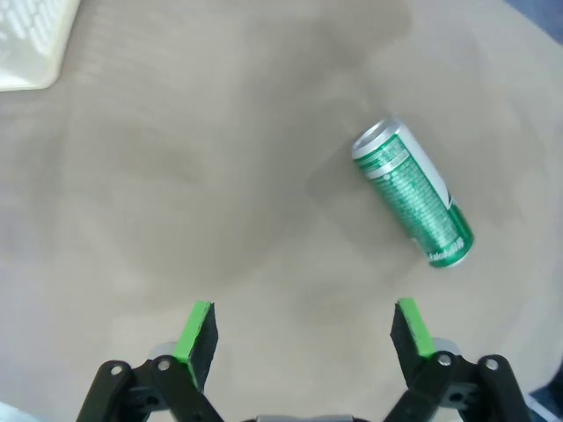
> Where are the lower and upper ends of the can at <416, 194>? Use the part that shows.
<459, 262> and <368, 129>
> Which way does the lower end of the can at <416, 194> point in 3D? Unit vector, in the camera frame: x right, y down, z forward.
x=0.65, y=0.73, z=0.18
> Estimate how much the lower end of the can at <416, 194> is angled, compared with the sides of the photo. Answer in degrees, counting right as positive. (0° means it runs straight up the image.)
34
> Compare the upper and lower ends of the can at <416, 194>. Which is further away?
lower
